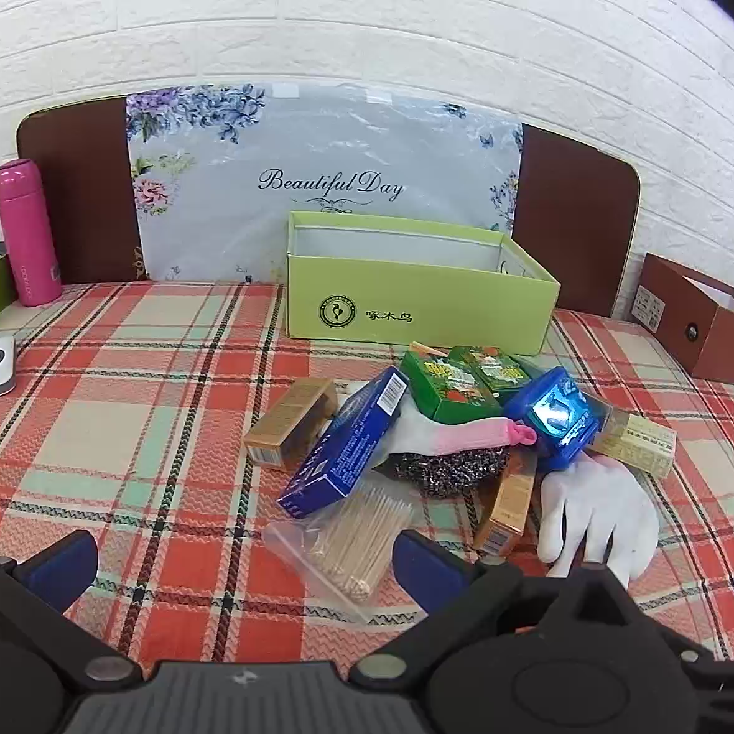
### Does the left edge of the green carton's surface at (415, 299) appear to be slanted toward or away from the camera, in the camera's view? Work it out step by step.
Normal (right, down, forward): (0.10, 0.57, -0.81)
Result: toward

